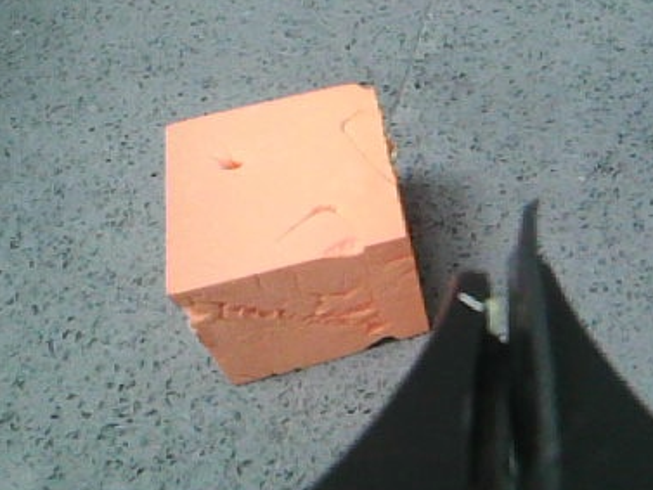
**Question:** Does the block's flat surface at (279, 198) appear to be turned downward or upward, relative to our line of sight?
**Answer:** Up.

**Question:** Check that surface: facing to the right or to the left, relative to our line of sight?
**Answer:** Left.

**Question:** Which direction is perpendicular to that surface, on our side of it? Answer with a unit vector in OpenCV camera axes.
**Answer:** x=-0.18, y=-0.51, z=-0.84

